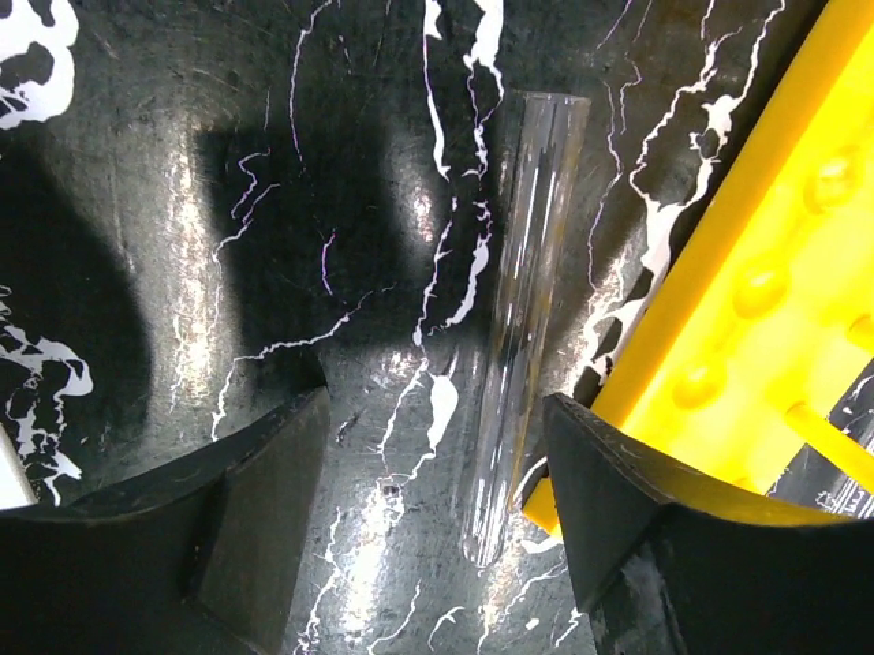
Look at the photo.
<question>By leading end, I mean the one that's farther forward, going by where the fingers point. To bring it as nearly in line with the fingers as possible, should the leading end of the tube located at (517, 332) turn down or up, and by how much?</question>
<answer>turn it down by 67 degrees</answer>
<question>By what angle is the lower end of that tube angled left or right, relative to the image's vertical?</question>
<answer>left by 8 degrees</answer>
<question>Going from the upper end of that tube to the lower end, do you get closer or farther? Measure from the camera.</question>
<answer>farther</answer>
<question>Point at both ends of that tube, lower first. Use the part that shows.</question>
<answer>(482, 566) and (552, 93)</answer>
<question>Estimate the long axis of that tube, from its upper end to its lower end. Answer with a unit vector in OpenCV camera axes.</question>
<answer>x=-0.06, y=0.90, z=0.44</answer>
